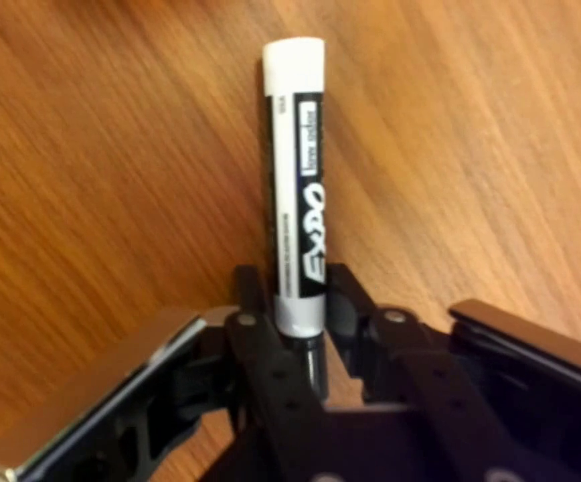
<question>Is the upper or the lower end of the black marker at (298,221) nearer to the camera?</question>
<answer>upper</answer>
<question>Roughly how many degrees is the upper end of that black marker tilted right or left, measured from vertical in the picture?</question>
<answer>left by 2°</answer>
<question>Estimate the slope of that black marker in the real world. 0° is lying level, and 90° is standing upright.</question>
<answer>1°</answer>
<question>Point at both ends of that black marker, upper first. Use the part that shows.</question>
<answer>(291,37) and (304,401)</answer>
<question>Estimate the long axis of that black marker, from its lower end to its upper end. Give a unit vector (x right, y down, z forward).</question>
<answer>[-0.04, -0.98, -0.20]</answer>
